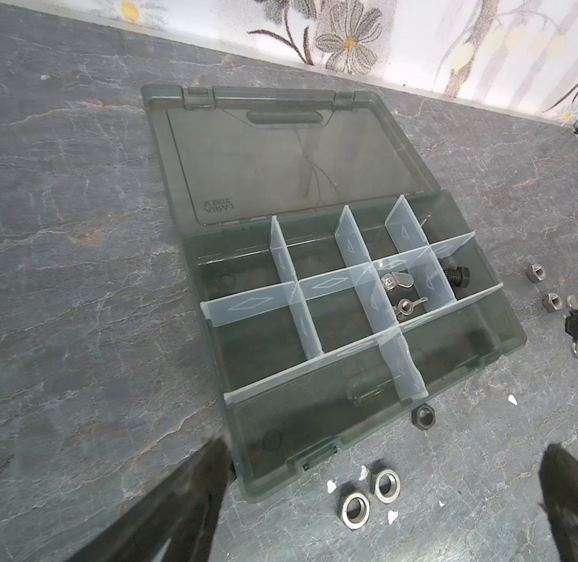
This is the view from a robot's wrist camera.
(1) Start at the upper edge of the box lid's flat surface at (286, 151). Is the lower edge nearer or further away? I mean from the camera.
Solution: Nearer
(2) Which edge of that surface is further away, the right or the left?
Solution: Right
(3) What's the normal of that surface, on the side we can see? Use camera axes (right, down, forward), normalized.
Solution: [0.11, -0.41, -0.90]
